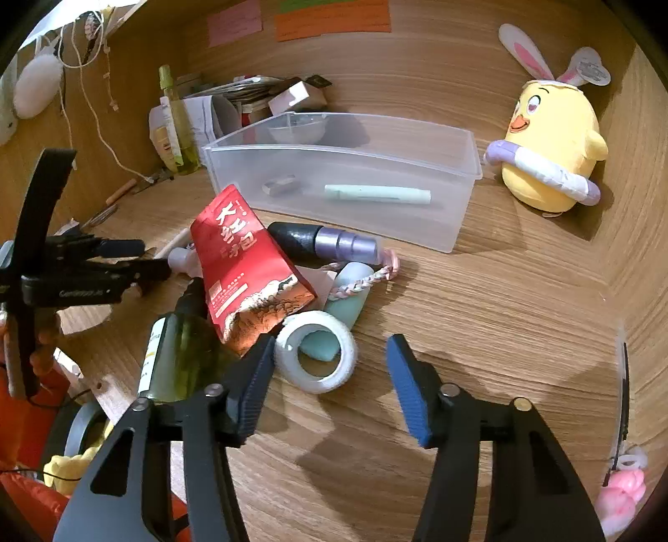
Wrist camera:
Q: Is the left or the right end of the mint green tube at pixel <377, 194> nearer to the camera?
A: The right end
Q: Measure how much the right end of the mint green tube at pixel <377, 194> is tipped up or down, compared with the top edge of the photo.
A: Down by 4°
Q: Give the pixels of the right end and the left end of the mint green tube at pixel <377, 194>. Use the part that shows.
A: <431, 198> and <324, 192>
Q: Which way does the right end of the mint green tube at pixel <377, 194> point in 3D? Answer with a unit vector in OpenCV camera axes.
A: [0.88, 0.16, -0.44]
